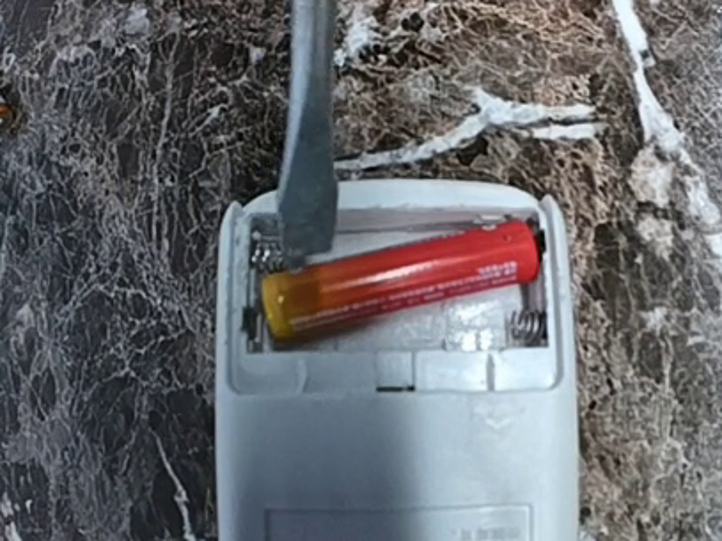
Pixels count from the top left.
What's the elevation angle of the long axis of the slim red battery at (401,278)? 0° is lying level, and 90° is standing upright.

20 degrees

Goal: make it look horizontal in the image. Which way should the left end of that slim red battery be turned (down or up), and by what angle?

Turn it 13 degrees up

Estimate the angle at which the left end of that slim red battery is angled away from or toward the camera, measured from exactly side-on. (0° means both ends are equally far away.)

5 degrees toward

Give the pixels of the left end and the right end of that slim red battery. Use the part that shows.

(265,312) and (538,247)

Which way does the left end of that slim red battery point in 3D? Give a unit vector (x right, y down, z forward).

x=-0.97, y=0.24, z=-0.03

